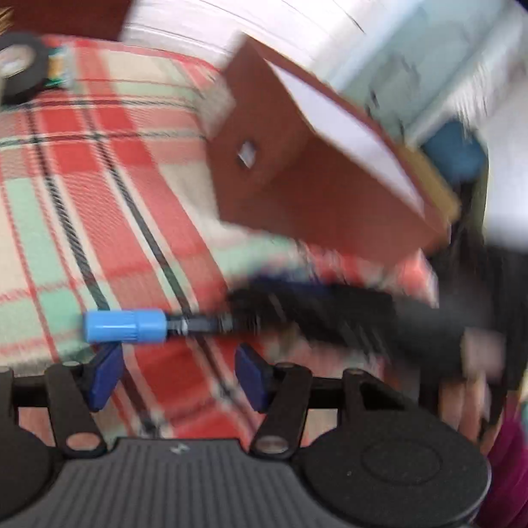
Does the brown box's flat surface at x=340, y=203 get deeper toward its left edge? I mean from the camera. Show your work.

Normal (right, down, forward): [0.17, 0.87, -0.45]
Result: No.

